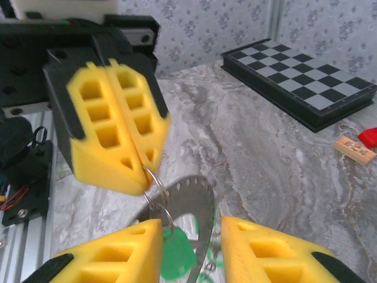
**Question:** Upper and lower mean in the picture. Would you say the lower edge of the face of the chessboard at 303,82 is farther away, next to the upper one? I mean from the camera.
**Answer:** Nope

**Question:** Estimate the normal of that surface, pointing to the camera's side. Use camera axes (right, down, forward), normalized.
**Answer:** (-0.11, -0.71, -0.70)

